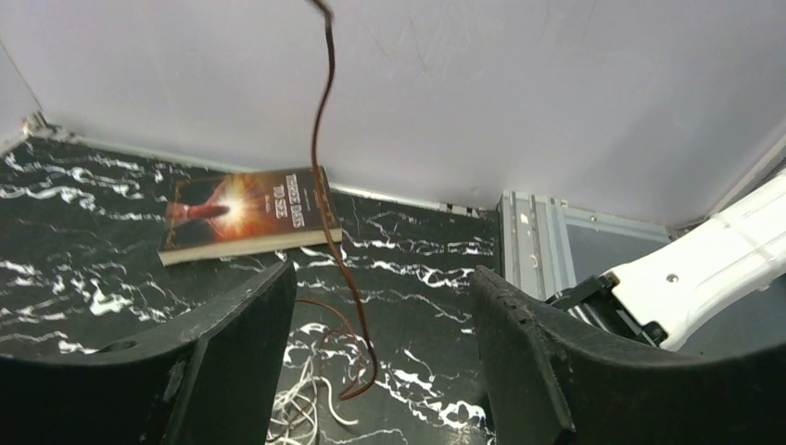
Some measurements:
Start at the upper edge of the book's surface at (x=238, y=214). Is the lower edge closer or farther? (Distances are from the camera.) closer
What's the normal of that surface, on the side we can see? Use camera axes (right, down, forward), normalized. [0.09, -0.74, -0.66]
